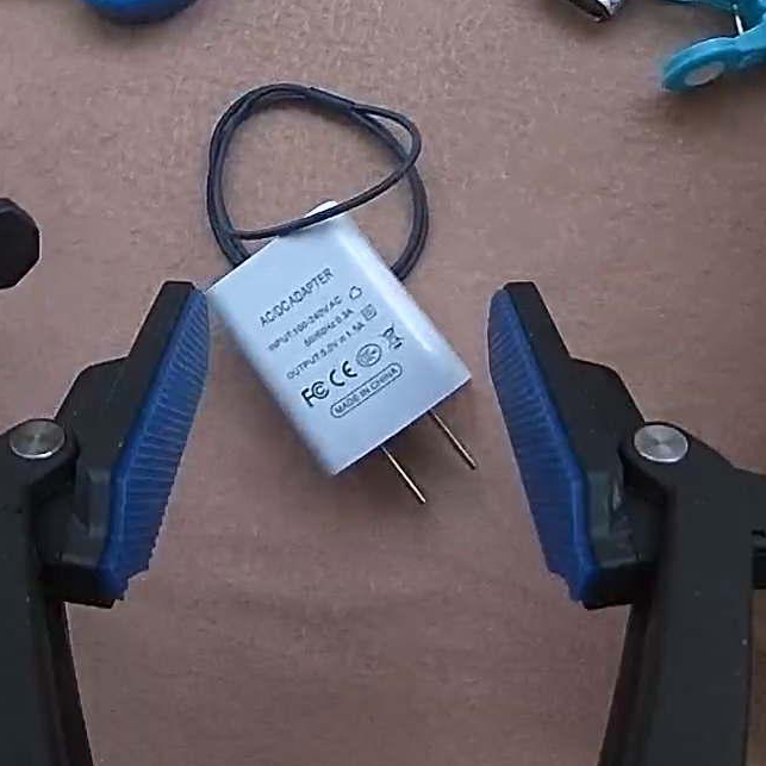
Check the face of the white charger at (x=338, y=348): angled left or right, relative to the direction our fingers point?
Left
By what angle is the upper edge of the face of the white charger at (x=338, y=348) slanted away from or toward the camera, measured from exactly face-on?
0°
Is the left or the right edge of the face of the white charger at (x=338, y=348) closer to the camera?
The right edge
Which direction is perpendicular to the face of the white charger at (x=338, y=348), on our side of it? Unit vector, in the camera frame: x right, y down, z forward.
[-0.12, 0.05, -0.99]
